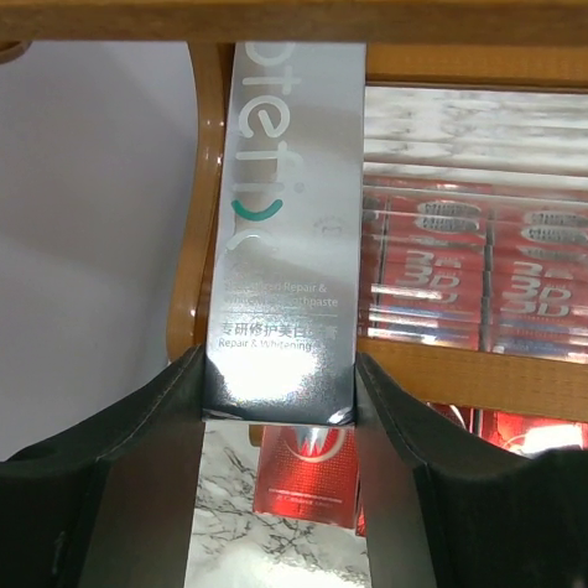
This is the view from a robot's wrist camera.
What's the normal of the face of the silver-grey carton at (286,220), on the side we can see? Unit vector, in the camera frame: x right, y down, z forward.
(-0.14, -0.22, -0.96)
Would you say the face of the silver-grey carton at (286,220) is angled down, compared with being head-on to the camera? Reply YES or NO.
NO
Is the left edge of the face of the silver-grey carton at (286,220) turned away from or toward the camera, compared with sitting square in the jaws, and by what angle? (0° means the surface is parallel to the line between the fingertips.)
away by 7°
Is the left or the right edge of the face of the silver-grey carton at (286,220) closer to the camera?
right
